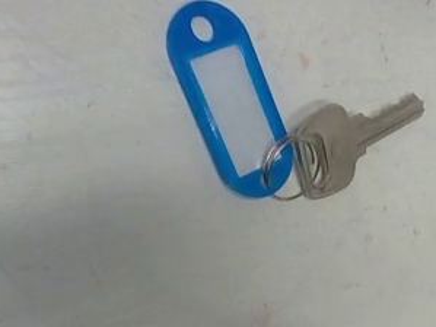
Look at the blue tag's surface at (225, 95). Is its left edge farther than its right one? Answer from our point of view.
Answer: Nope
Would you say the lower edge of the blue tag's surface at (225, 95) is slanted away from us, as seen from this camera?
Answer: Nope
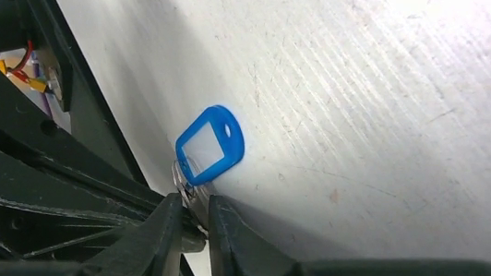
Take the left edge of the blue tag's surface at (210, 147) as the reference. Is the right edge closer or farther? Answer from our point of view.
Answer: Closer
